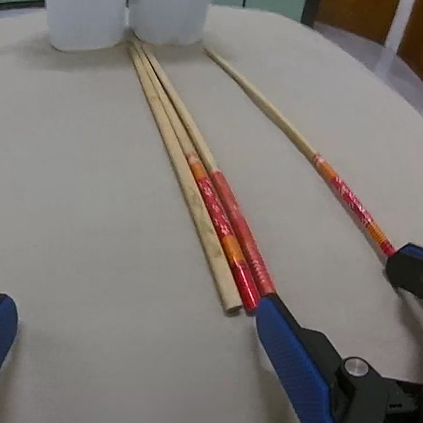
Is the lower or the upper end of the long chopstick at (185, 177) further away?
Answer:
the upper end
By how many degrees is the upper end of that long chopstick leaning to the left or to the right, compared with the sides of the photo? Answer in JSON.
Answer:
{"direction": "left", "degrees": 21}
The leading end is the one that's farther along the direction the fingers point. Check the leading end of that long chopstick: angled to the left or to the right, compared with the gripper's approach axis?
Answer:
left
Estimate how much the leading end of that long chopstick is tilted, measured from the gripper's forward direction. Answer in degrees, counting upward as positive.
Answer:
36
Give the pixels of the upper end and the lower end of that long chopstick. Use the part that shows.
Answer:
(129, 44) and (235, 313)
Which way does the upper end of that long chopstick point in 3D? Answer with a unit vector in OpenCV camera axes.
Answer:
[-0.31, -0.77, 0.56]
